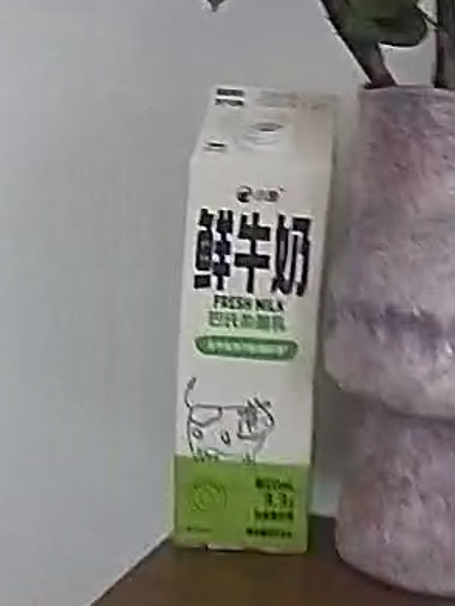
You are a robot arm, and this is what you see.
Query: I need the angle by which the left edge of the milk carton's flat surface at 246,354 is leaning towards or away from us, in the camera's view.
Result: away from us by 6 degrees
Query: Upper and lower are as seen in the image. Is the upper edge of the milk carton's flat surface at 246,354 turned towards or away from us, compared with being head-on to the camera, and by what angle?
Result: towards us by 11 degrees
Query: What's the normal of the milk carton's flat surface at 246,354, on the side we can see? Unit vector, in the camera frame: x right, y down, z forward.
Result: (-0.13, 0.15, -0.98)
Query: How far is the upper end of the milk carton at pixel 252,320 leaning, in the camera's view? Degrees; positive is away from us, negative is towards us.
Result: -10
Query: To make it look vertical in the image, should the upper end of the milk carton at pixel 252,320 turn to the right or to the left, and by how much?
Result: turn it to the left by 3 degrees
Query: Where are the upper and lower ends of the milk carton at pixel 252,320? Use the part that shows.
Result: 269,90 and 247,550
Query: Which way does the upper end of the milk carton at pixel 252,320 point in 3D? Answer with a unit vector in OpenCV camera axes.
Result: (0.04, -0.99, -0.15)
